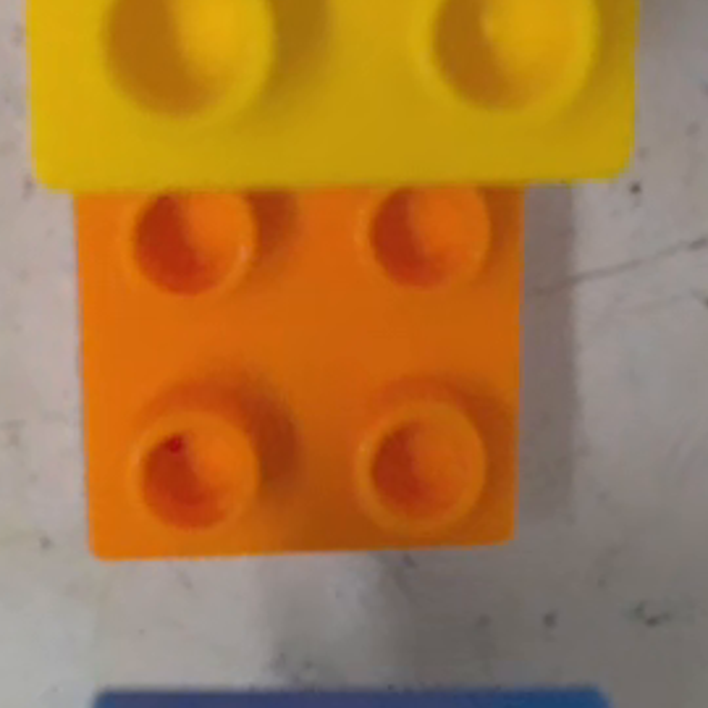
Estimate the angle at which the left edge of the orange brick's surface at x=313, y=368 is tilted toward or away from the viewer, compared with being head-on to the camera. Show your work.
Normal (right, down, forward): x=0.10, y=0.34, z=-0.94
Result: Toward by 5°
